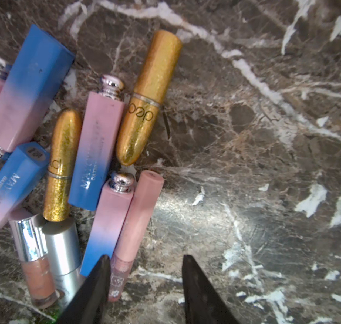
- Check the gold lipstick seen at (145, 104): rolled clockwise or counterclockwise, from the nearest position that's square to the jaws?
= clockwise
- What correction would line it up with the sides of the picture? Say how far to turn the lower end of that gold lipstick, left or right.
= turn it right by 20°
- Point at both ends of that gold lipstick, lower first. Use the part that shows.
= (122, 164) and (171, 33)
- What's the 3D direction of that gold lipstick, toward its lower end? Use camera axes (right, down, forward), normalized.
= [-0.41, 0.89, 0.20]
